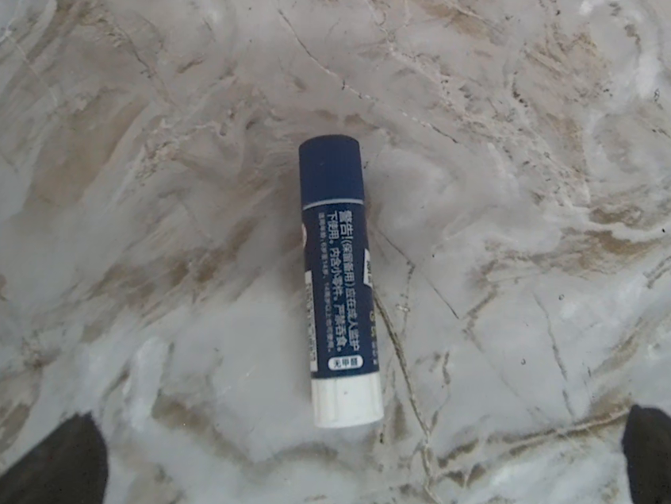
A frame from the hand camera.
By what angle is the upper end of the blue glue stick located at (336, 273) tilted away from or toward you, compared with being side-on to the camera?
away by 6°

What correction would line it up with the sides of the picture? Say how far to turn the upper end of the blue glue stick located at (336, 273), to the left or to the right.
turn it right by 4°

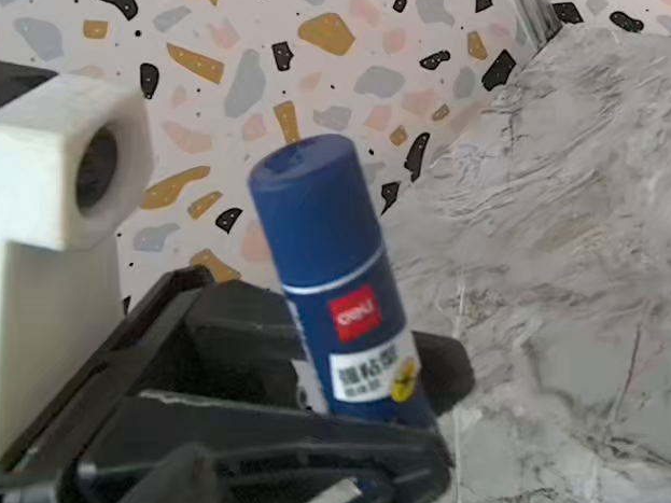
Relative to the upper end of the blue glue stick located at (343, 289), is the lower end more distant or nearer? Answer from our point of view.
more distant

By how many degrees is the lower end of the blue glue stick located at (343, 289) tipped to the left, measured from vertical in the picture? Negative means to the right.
-18

